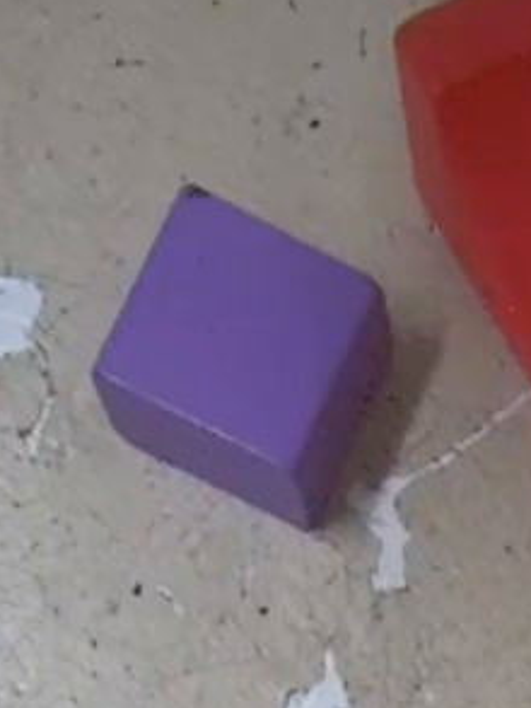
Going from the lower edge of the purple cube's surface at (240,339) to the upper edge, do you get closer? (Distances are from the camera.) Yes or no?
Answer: no
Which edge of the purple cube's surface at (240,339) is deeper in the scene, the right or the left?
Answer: the left edge
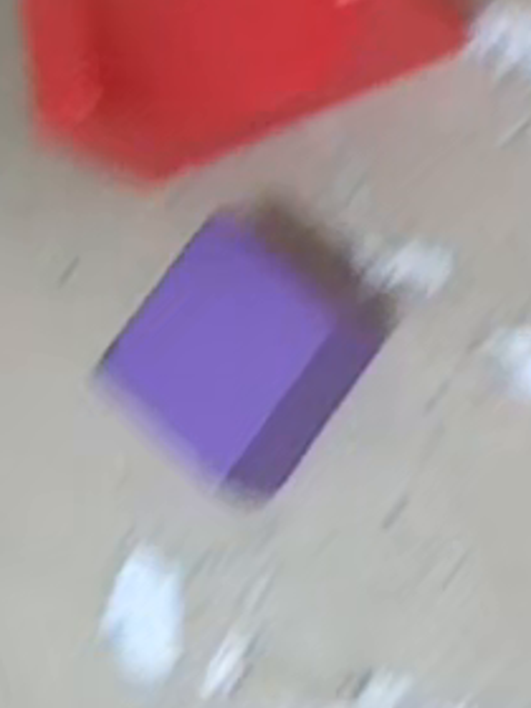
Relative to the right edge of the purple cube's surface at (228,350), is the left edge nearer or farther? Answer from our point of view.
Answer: farther
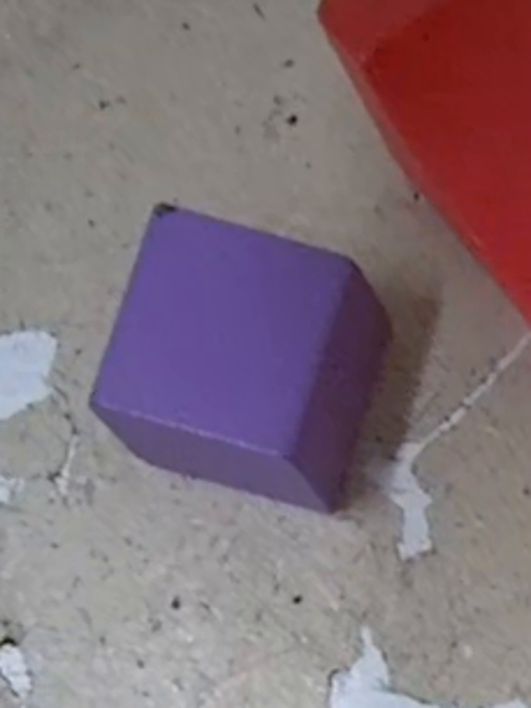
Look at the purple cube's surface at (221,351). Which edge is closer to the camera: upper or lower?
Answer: the lower edge
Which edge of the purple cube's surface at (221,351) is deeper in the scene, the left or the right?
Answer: the left edge
